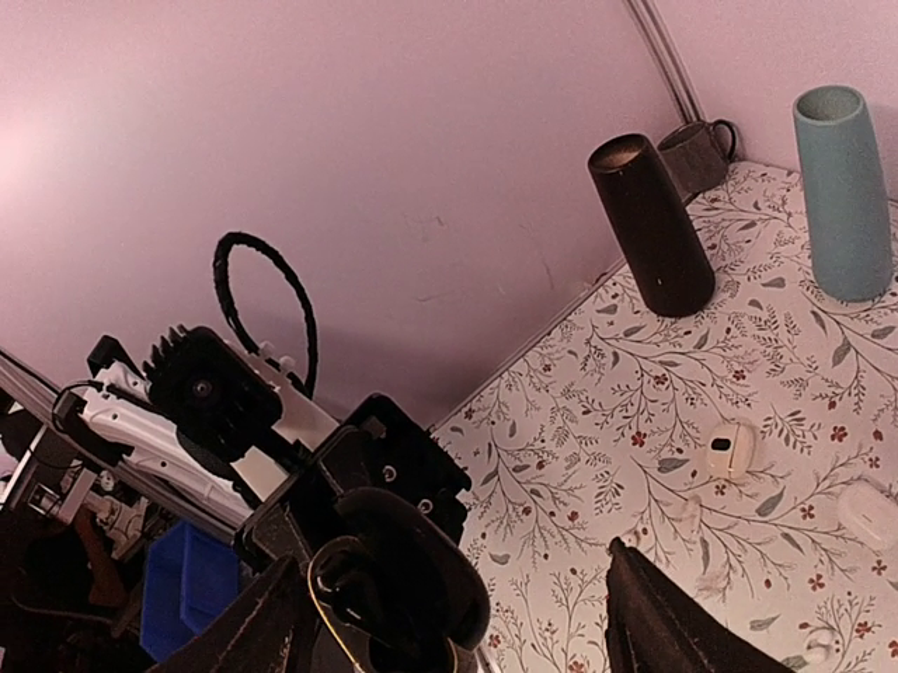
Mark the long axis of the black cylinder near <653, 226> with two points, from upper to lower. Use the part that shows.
<614, 138> and <687, 316>
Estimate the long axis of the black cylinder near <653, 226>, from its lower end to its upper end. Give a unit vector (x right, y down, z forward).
x=-0.54, y=-0.67, z=-0.51
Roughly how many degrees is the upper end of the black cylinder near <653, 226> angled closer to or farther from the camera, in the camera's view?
closer by 33°
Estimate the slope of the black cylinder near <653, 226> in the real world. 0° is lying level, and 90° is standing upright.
87°
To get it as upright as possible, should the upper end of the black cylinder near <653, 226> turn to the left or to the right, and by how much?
turn it left by 2°
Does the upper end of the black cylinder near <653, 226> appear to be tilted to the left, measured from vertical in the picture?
yep
